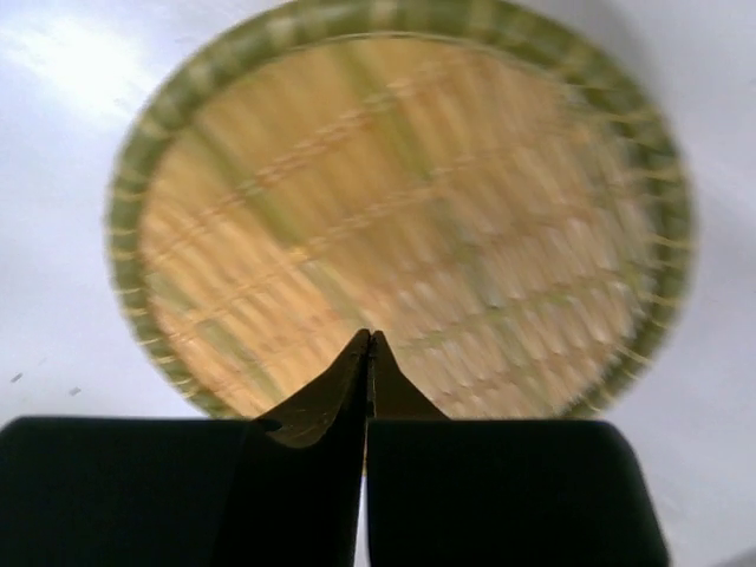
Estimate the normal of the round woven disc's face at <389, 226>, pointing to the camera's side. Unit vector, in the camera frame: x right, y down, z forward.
(0.04, 0.51, -0.86)

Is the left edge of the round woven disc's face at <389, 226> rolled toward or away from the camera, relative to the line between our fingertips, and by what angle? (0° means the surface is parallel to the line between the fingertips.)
toward by 4 degrees

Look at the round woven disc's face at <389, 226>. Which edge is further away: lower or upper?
lower

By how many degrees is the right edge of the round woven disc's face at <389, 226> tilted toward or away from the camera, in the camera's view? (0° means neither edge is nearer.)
away by 4 degrees

